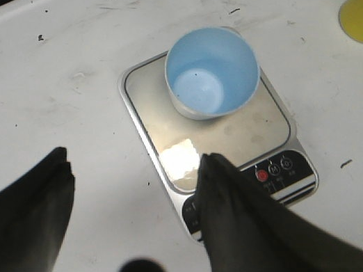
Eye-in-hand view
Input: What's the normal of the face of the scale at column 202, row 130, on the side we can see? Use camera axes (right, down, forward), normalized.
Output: (0.10, -0.11, -0.99)
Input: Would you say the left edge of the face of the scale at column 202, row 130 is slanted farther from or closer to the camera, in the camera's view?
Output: closer
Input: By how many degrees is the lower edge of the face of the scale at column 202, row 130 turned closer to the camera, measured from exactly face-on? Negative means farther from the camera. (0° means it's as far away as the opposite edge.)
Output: 7
